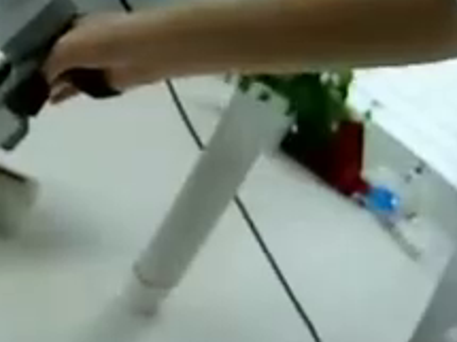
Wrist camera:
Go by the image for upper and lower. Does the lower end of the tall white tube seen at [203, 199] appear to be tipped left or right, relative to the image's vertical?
left
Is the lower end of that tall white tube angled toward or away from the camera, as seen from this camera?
away
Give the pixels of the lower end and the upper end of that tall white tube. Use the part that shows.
[133, 306] and [268, 89]
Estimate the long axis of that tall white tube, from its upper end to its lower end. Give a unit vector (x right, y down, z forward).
x=-0.51, y=0.83, z=0.23
